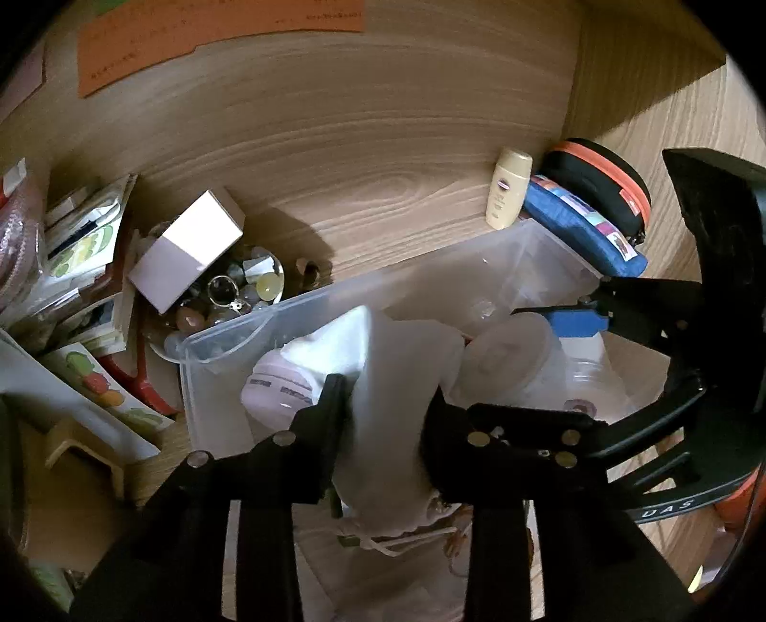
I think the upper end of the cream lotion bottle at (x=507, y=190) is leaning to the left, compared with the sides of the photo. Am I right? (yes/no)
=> no
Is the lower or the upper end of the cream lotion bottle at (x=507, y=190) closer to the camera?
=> upper
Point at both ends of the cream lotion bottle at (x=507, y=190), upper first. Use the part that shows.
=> (x=517, y=150) and (x=496, y=230)
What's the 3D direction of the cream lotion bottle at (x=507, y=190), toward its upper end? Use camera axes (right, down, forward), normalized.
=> (0.03, -0.67, -0.75)
